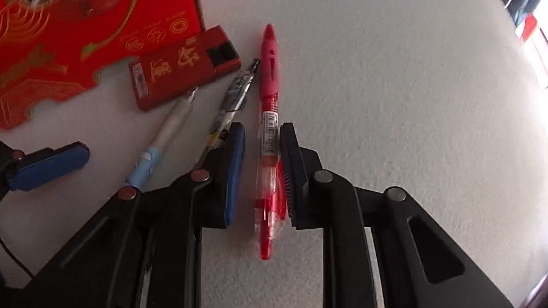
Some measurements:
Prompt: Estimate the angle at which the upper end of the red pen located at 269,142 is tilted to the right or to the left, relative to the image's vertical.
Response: 0°

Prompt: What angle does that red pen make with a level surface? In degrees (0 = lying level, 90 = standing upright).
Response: 2°

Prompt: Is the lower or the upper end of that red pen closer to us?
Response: The lower end

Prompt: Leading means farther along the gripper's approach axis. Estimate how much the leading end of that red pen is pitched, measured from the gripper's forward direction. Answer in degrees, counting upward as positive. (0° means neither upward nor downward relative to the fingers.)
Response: 42

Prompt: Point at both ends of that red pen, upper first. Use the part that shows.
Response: 269,24 and 268,259

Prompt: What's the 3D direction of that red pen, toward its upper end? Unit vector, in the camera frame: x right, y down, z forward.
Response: x=-0.01, y=-0.98, z=0.22

